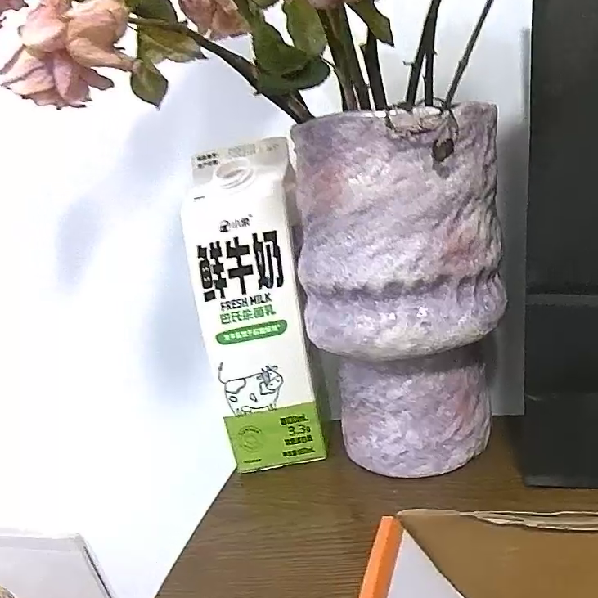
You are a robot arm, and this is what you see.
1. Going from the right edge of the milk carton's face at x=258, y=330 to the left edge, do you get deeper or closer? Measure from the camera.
Deeper.
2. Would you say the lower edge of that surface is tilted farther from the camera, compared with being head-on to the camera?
Yep.
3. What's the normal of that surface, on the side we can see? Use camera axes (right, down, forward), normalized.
x=-0.12, y=0.26, z=-0.96
